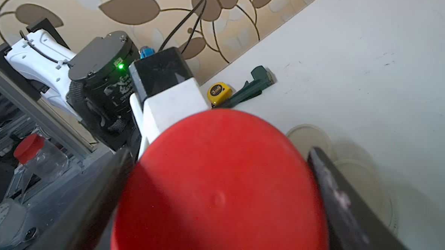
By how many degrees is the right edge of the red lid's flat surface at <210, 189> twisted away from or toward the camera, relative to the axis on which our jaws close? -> 6 deg toward.
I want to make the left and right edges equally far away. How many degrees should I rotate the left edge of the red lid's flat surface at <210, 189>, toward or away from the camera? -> Turn it 7 deg toward the camera.
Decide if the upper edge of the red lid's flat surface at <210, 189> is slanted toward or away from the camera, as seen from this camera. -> Away.
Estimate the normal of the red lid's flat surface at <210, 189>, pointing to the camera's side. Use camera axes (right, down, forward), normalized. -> [-0.09, -0.42, -0.90]
